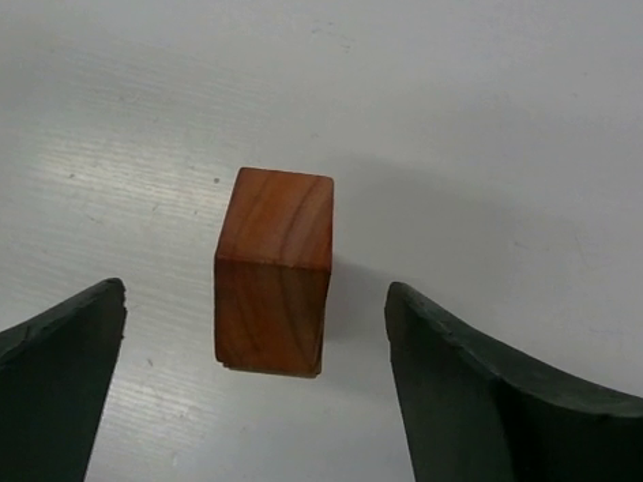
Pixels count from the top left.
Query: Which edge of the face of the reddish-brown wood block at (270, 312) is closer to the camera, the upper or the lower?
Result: Upper
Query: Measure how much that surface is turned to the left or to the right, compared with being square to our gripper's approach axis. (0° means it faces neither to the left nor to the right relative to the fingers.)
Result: 4 deg left
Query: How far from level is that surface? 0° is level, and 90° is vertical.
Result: 26 deg
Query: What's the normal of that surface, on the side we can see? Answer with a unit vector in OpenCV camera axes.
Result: (0.01, 0.36, -0.93)
